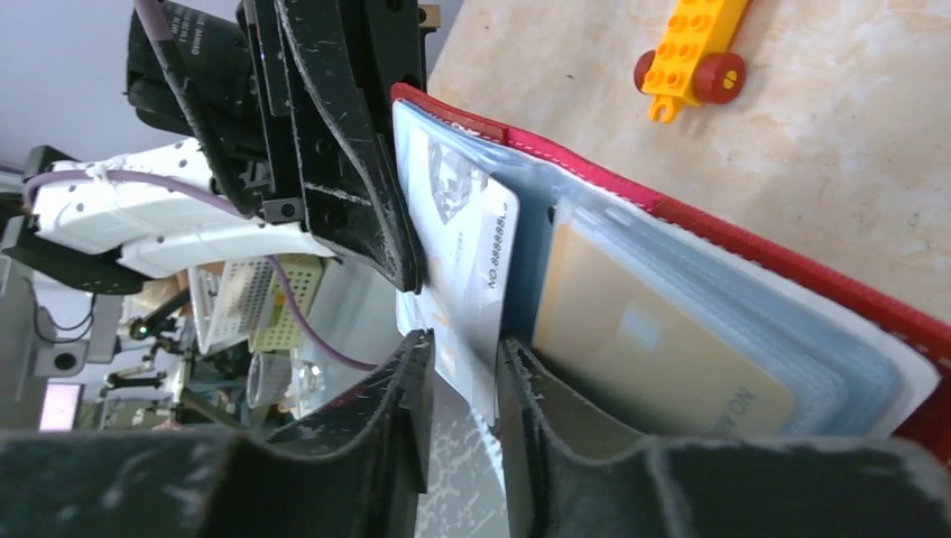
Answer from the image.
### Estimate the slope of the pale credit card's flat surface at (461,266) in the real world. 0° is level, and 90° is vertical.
25°

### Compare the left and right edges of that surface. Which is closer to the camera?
the right edge

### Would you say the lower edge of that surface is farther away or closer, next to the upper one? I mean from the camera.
farther away

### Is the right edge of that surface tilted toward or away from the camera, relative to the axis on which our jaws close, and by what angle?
55° toward the camera

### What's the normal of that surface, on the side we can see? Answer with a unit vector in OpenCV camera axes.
[-0.82, 0.27, -0.51]

